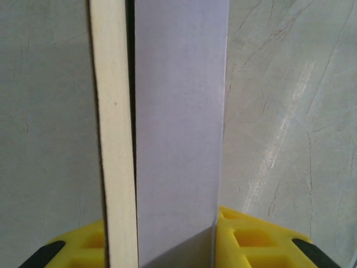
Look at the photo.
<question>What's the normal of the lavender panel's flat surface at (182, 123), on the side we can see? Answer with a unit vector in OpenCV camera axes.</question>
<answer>[0.22, 0.12, -0.97]</answer>
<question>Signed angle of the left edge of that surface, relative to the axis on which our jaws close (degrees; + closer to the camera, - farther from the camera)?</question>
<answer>12</answer>
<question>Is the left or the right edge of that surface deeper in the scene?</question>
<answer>The right edge.</answer>
